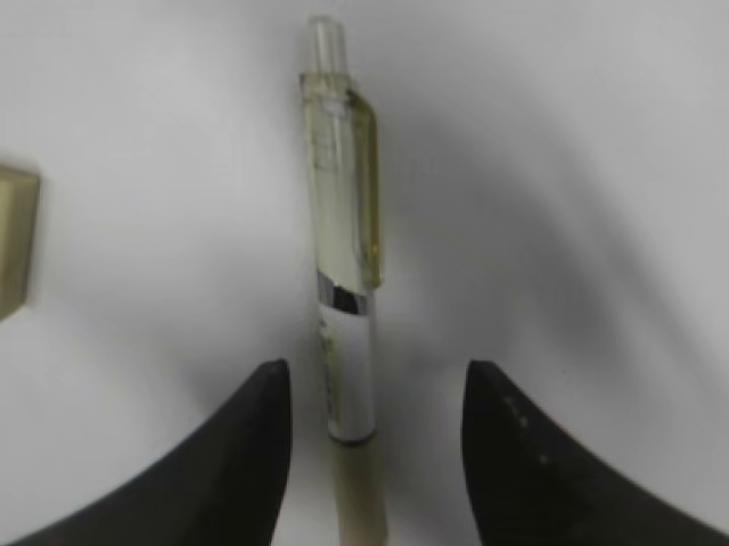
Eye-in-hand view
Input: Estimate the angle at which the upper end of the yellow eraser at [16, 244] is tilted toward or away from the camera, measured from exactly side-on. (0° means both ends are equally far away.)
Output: Toward the camera by 20°
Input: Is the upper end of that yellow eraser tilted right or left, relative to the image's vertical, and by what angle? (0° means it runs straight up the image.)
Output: Right by 4°
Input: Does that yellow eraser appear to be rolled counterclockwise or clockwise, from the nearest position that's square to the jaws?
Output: Clockwise
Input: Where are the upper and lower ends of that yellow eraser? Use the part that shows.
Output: [22, 168] and [11, 320]
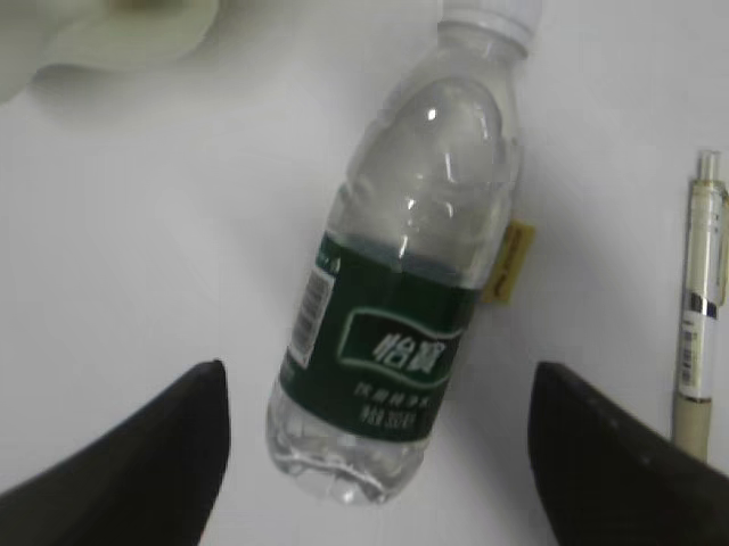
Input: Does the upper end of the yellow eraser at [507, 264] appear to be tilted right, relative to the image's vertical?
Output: Yes
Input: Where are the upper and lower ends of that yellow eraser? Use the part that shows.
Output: [523, 223] and [492, 305]
